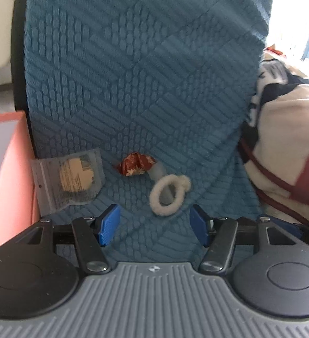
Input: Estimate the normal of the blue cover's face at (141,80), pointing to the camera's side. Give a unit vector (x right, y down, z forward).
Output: (0.30, 0.62, -0.72)
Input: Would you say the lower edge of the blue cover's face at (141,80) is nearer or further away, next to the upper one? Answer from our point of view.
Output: Further away.
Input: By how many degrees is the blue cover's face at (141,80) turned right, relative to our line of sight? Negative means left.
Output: 14
